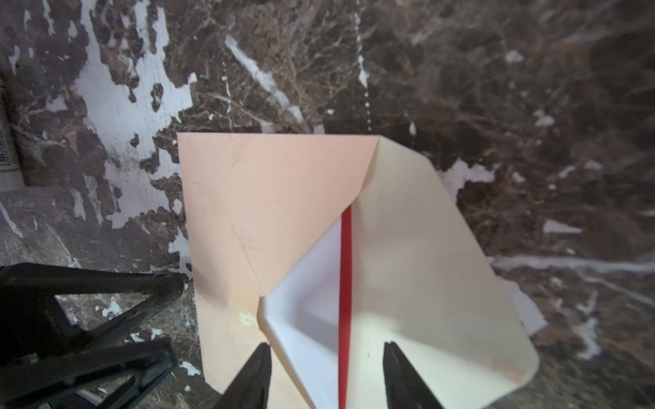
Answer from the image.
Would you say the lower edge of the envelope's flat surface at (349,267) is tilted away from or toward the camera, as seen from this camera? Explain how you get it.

Normal (right, down, forward): (-0.33, 0.21, -0.92)
Result: Away.

